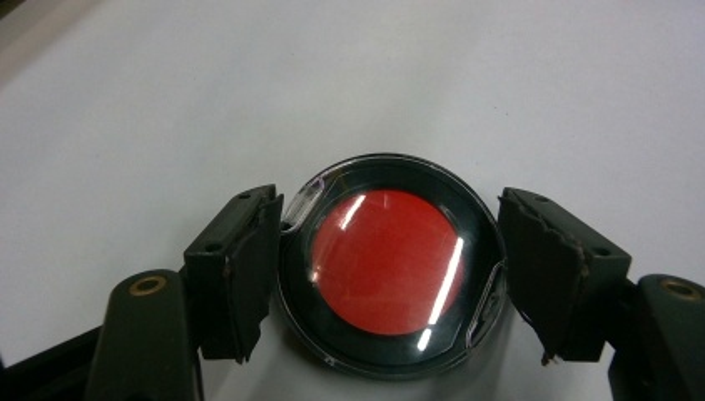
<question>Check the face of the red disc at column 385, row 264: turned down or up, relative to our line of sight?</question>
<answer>up</answer>
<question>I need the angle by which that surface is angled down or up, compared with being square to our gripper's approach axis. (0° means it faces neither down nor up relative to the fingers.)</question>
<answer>up by 43 degrees</answer>
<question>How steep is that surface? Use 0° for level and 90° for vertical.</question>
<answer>1 degree</answer>
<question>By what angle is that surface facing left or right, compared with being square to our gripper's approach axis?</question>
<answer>right by 2 degrees</answer>
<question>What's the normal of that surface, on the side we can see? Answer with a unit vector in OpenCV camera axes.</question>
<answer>x=0.02, y=-0.44, z=-0.90</answer>
